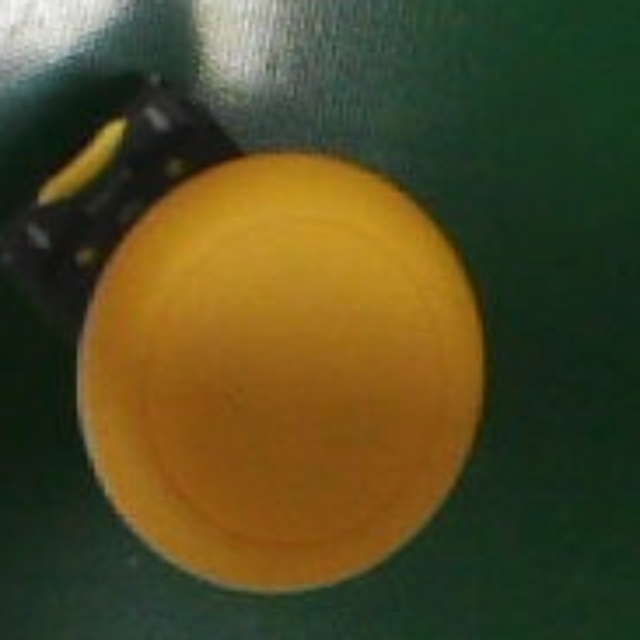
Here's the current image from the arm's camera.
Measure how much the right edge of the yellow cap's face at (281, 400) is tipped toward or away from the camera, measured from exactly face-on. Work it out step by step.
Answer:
Normal (right, down, forward): (0.20, 0.13, -0.97)
Result: away by 10 degrees
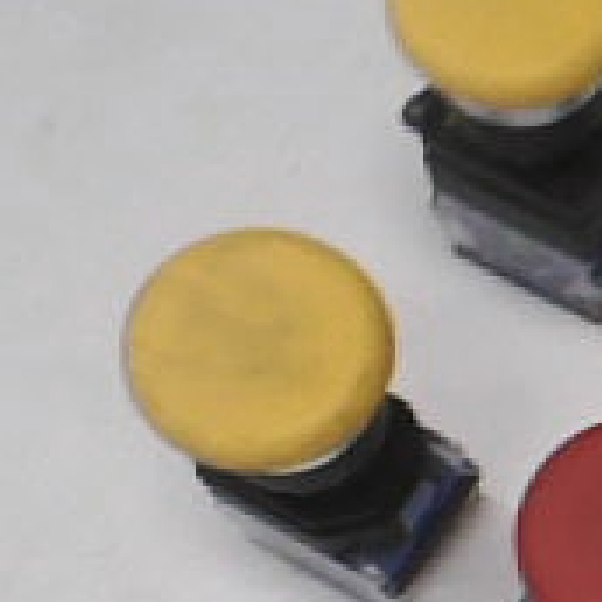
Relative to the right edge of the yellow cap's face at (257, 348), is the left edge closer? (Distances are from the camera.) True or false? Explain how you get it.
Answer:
Normal (right, down, forward): (-0.21, -0.46, -0.86)
Result: false
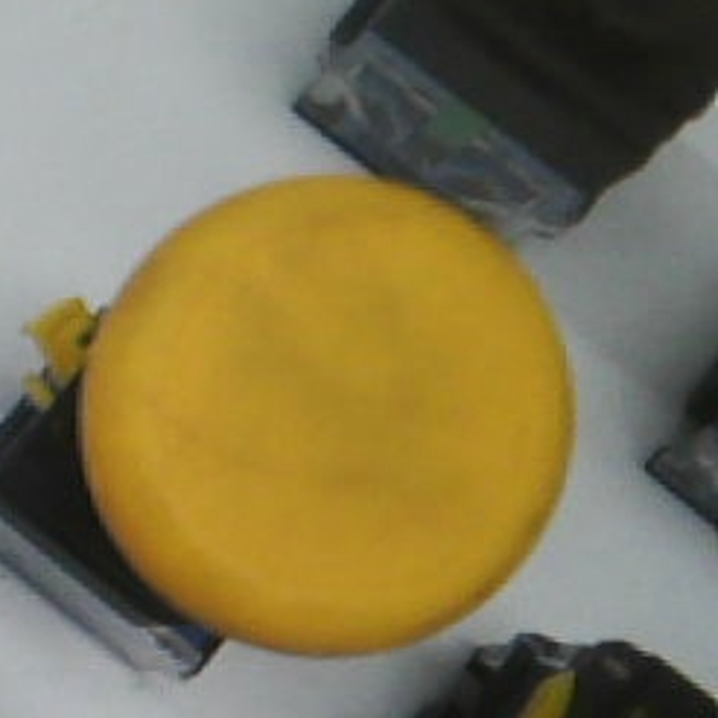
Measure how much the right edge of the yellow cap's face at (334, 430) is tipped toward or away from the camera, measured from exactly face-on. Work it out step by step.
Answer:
Normal (right, down, forward): (0.37, -0.18, -0.91)
Result: away by 22 degrees
